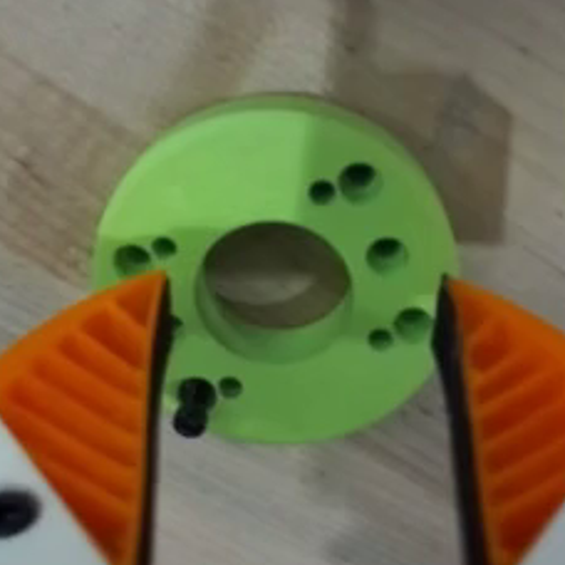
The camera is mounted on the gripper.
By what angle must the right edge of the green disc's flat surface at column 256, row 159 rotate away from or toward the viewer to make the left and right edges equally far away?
turn it away from the viewer by 6°
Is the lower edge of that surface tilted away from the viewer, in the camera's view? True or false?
true
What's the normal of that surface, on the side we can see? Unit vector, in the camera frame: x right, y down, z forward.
[-0.07, 0.38, -0.92]
